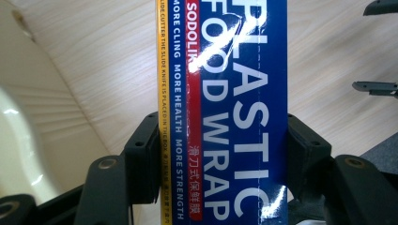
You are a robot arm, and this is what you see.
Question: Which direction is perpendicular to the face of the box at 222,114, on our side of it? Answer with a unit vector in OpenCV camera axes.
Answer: (0.03, 0.03, -1.00)

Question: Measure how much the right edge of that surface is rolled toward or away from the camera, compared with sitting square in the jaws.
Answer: 2° away

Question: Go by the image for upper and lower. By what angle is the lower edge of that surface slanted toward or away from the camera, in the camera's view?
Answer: 3° away

